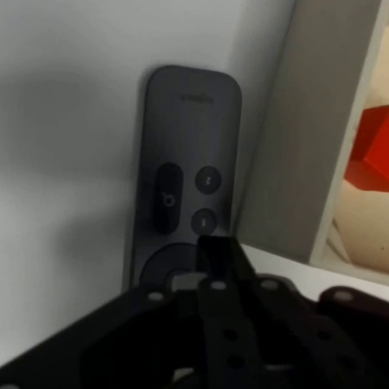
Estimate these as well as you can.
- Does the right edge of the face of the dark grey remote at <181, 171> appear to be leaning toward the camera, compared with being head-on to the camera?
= no
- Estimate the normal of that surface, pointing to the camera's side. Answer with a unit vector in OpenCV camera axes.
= [0.37, 0.02, -0.93]
